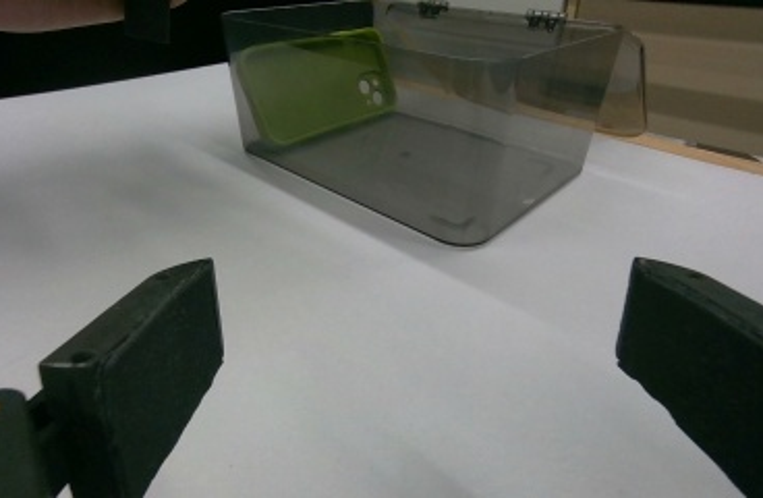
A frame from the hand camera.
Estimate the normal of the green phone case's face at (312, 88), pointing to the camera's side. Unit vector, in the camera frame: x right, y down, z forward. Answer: [-0.69, 0.41, -0.60]
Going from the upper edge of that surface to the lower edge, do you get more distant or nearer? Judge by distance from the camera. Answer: More distant
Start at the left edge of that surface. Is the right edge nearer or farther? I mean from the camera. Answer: Nearer
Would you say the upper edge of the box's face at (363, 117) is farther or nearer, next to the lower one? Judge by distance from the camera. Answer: Nearer
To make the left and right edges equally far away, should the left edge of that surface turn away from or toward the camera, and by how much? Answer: Turn it 46° toward the camera
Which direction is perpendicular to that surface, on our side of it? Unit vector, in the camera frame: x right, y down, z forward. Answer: [-0.68, 0.41, -0.61]
